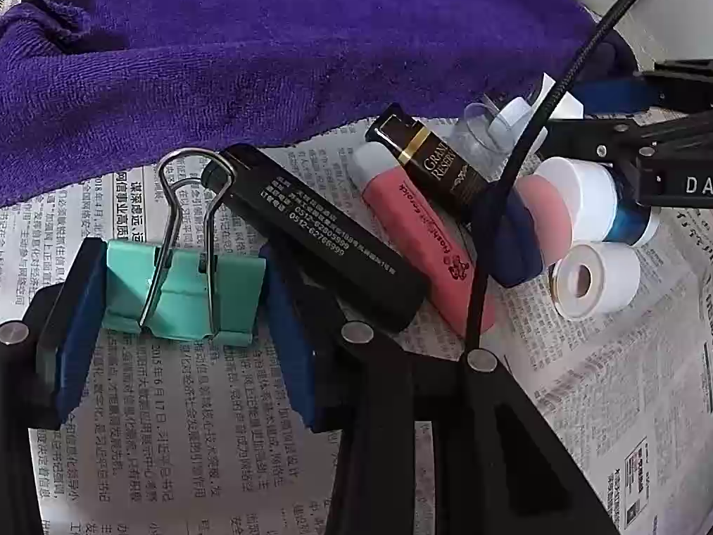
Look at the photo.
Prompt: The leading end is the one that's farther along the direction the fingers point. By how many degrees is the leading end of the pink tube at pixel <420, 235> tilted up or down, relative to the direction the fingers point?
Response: 35 degrees up

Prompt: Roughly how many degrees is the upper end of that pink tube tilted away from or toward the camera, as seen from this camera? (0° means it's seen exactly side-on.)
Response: 10 degrees away

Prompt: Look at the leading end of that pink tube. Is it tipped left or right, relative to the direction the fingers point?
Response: Left

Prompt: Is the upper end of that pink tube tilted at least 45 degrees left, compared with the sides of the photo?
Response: Nope

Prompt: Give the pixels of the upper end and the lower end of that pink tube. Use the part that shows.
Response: <358, 147> and <475, 327>

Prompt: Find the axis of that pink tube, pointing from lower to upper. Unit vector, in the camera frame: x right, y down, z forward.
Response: (-0.51, -0.84, 0.19)

